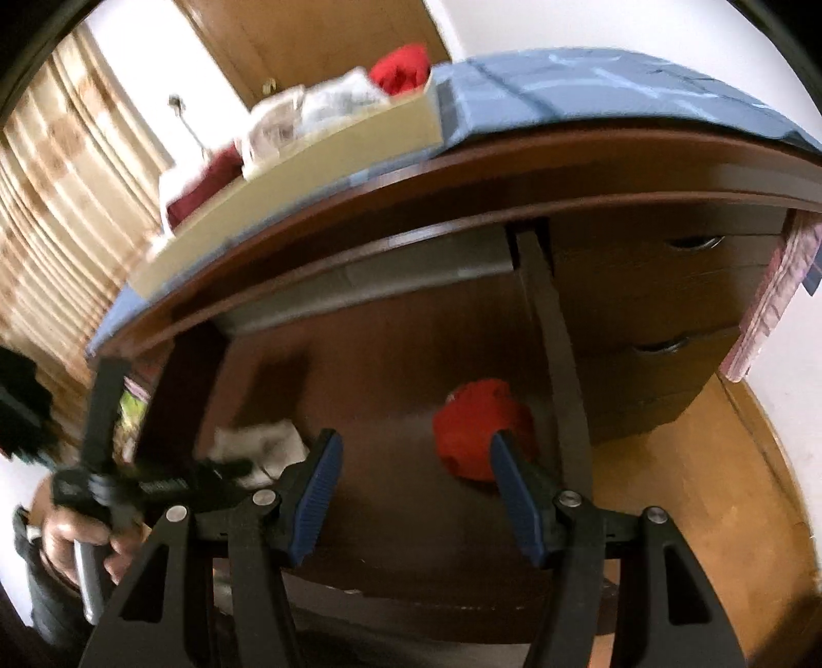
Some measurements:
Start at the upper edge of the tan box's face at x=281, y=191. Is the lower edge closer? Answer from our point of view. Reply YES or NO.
NO
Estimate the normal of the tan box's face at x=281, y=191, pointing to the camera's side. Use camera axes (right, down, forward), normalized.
[-0.03, 0.83, -0.56]
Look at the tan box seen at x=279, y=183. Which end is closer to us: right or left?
Right.
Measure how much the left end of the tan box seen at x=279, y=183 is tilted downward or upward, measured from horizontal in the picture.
Down by 30 degrees.
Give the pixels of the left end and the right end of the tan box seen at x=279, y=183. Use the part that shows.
x=136, y=293 and x=446, y=112
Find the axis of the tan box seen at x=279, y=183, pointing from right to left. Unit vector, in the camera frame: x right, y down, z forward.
[-0.93, 0.19, 0.33]
